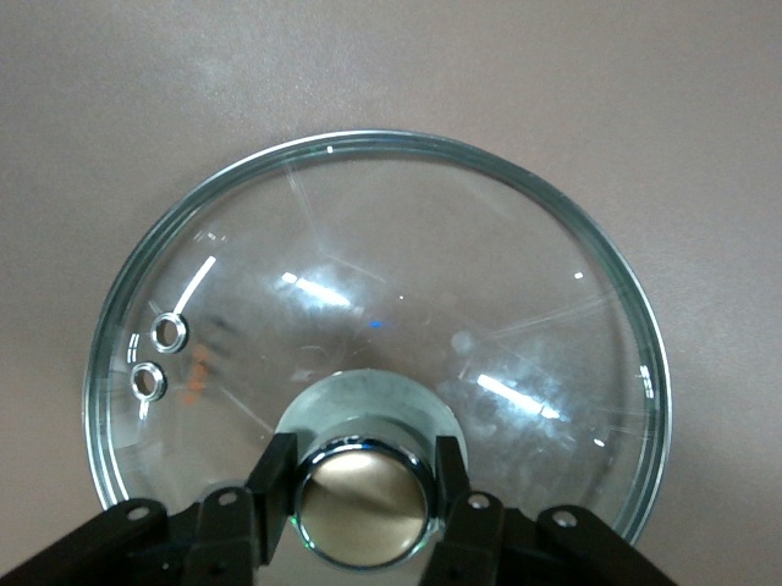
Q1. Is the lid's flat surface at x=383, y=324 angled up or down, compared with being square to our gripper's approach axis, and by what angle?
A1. down by 2 degrees

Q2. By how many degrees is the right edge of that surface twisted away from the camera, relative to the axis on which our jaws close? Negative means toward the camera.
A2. 0

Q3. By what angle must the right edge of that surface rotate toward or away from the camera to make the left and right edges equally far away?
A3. turn it away from the camera by 2 degrees

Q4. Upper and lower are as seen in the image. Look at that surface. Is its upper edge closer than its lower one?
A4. yes

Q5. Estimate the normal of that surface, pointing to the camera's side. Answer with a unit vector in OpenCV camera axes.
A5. (-0.01, 0.12, -0.99)

